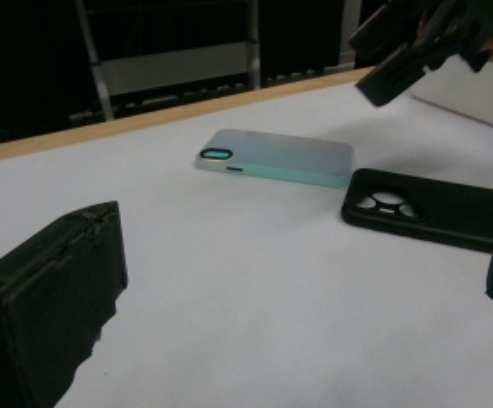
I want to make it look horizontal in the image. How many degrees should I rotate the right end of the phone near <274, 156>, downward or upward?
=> turn it upward by 6°
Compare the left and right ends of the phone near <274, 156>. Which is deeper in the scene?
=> the left end
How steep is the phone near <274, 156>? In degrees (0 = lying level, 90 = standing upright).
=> 1°
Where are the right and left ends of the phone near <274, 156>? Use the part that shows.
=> <351, 165> and <197, 148>
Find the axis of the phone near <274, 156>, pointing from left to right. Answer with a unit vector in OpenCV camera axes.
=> (0.97, 0.13, -0.21)
